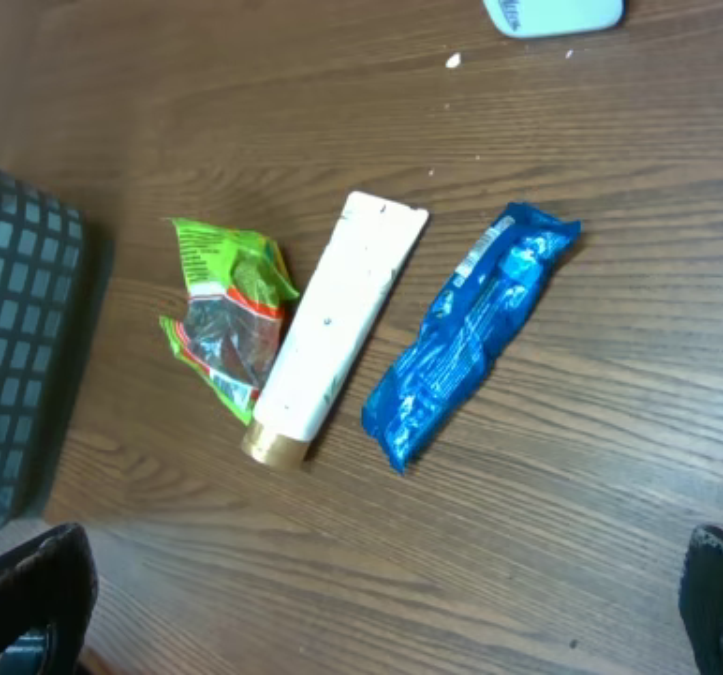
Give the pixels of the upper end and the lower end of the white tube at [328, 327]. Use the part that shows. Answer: [391, 194] and [265, 462]
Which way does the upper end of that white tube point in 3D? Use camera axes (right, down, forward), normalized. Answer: (0.42, -0.90, 0.10)
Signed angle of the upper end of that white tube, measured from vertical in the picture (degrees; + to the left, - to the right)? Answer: -25
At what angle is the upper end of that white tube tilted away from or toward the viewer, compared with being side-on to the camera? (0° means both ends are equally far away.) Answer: 6 degrees away from the viewer
